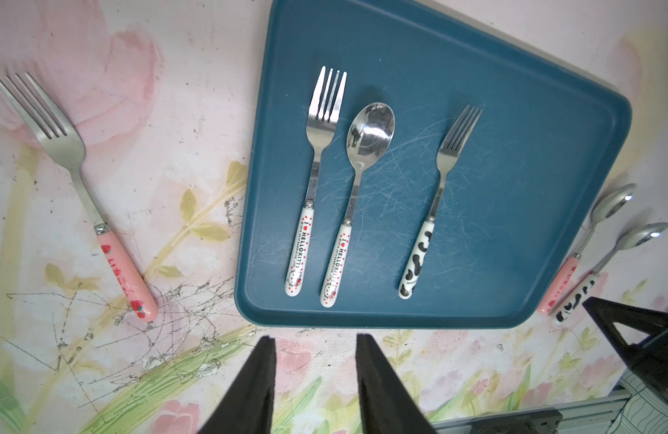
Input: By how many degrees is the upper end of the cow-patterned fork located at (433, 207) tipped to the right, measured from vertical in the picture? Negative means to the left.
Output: 18
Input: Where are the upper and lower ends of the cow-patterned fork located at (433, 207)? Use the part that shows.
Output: (465, 105) and (403, 299)
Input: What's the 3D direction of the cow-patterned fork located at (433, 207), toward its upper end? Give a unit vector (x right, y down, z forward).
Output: [0.24, -0.95, -0.22]
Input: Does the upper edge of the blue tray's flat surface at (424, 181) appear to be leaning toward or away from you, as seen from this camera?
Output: Toward me
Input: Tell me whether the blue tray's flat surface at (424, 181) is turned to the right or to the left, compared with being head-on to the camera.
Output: To the right
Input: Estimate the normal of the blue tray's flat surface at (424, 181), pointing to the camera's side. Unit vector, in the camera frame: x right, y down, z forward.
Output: [0.27, 0.34, -0.90]
